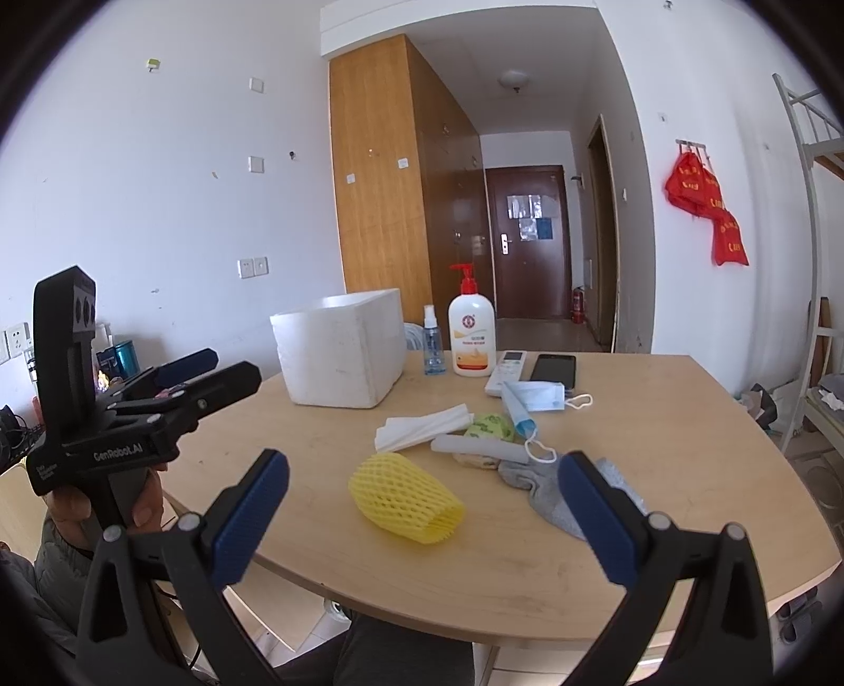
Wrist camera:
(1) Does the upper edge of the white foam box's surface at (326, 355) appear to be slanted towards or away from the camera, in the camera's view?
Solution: Towards.
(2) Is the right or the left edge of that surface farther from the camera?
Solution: Left.
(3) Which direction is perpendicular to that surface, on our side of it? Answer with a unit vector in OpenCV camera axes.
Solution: [-0.27, 0.30, -0.92]
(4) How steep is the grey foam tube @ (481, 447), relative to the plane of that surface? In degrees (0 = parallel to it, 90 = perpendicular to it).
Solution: 10 degrees.
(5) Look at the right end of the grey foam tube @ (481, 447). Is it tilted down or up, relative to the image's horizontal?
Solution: Down.
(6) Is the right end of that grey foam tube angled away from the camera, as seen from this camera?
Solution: No.
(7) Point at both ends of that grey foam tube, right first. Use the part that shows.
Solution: (530, 454) and (431, 439)
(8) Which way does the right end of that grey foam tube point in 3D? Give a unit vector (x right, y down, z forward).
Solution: [0.90, 0.03, -0.44]
